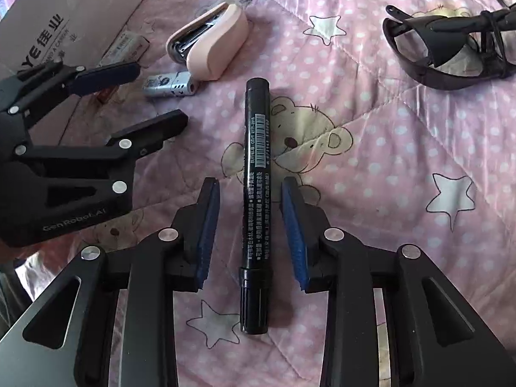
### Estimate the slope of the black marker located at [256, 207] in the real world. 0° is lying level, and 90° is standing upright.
0°

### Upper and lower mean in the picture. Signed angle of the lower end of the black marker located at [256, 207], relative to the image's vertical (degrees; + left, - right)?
1

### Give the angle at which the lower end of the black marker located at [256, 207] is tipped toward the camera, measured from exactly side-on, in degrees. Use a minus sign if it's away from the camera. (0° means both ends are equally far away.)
9

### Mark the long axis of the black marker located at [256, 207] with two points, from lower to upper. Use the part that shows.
[254, 334] and [257, 77]

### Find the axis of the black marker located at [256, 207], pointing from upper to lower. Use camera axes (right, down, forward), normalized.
(-0.01, 0.98, -0.17)

